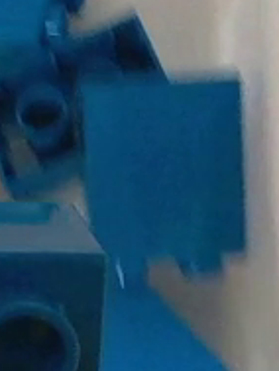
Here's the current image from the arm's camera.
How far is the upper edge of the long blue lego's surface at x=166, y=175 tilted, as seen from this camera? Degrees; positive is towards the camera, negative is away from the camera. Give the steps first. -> Normal (right, down, forward): (0.16, 0.06, -0.99)
Result: 3
